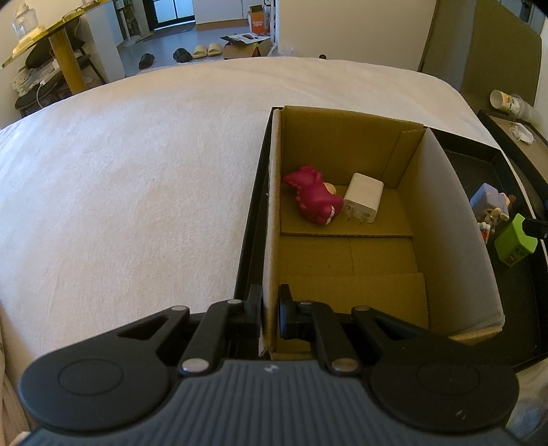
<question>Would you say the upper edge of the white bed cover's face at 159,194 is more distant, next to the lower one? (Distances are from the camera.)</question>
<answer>yep</answer>
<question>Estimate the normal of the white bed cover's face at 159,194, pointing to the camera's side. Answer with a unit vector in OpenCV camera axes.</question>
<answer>[-0.02, -0.54, -0.84]</answer>
